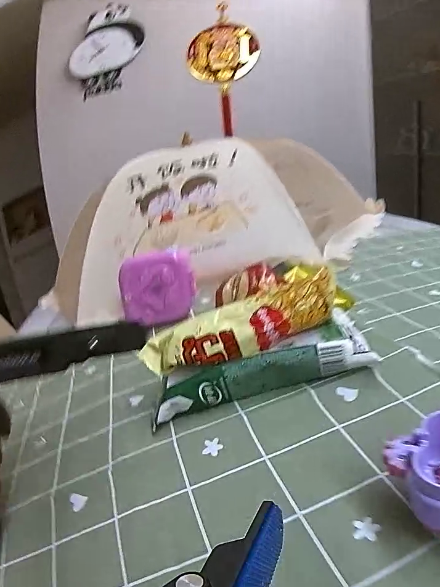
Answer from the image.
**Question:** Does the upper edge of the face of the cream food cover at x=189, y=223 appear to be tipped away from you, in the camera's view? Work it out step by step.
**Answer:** Normal (right, down, forward): [-0.12, -0.26, -0.96]
Result: yes

